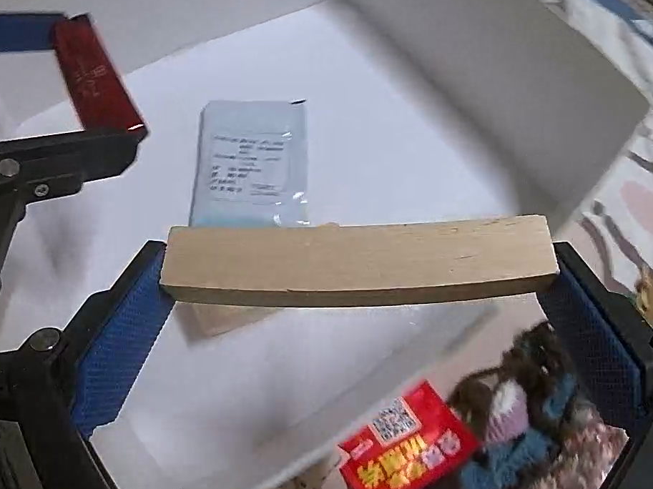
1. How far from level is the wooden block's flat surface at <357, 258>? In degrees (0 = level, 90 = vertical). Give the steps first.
Normal (right, down, forward): [-0.09, -0.43, -0.90]
Up: [0.11, -0.37, -0.92]
Result: 12 deg.
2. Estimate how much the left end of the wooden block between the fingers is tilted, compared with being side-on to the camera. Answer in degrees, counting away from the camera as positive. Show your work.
Ends: left <161, 266>; right <556, 250>
Axis, right to left (right, down, forward): [-1.00, 0.03, 0.08]
Result: 1
